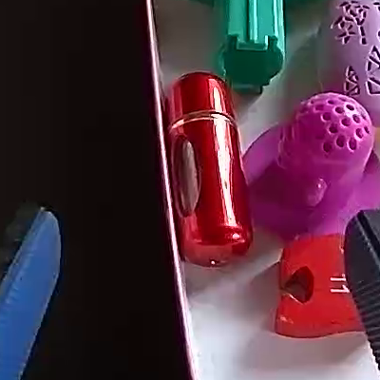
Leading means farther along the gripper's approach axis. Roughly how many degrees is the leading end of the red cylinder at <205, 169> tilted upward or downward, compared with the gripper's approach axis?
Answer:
Upward by 35 deg.
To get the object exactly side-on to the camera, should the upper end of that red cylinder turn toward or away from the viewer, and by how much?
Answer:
Turn it toward the viewer by 29 deg.
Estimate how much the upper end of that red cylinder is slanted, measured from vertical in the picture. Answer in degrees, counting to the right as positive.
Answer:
-8
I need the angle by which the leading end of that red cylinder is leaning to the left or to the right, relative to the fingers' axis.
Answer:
To the left by 8 deg.
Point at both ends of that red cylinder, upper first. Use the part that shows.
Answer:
<192, 73> and <219, 265>
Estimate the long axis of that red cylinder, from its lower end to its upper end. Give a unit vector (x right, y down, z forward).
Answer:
(-0.11, -0.89, 0.45)
